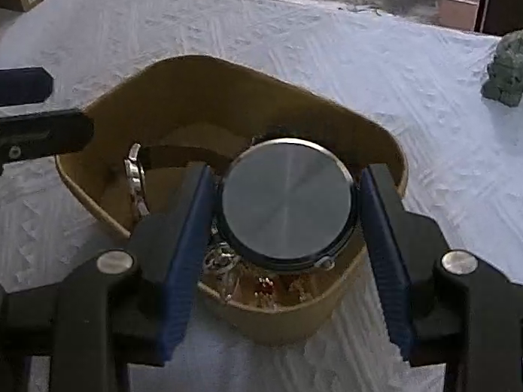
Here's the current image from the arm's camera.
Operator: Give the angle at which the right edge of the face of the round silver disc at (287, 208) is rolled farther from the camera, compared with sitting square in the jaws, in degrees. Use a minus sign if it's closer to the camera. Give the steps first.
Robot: Normal (right, down, forward): [-0.06, -0.26, -0.96]
Line between the fingertips: [1.00, 0.01, -0.04]
Result: -2
